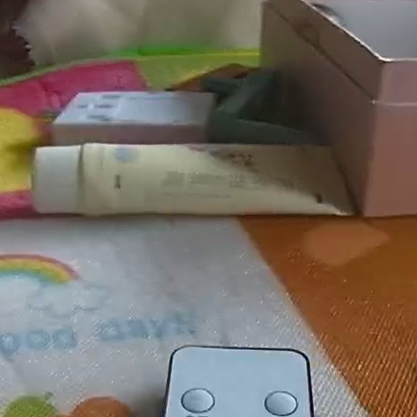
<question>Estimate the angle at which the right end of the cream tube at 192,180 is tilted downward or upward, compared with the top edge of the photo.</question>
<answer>0°</answer>
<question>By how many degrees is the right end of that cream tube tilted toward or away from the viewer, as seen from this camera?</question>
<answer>away from the viewer by 7°</answer>
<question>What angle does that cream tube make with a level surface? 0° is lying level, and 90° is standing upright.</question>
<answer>4°</answer>
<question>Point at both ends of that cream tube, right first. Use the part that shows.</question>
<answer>352,183 and 32,181</answer>
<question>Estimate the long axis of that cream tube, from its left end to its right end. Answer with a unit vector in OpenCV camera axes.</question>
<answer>(0.99, 0.00, 0.15)</answer>
